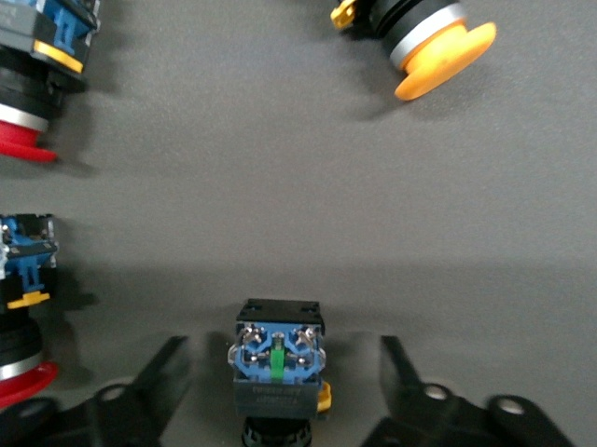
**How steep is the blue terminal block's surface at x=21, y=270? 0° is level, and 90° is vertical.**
84 deg

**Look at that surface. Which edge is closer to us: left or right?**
left

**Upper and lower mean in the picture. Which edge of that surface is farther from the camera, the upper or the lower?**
upper

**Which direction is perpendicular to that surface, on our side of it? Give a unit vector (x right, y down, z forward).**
(0.98, -0.16, -0.14)

